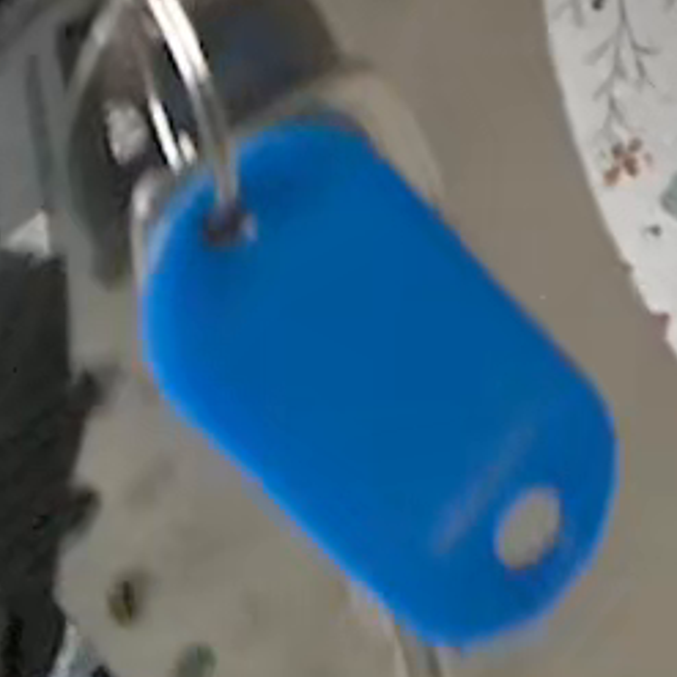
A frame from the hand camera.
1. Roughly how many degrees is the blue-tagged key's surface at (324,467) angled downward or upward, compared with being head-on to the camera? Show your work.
Normal (right, down, forward): (0.17, 0.20, -0.96)
Result: Downward by 15°
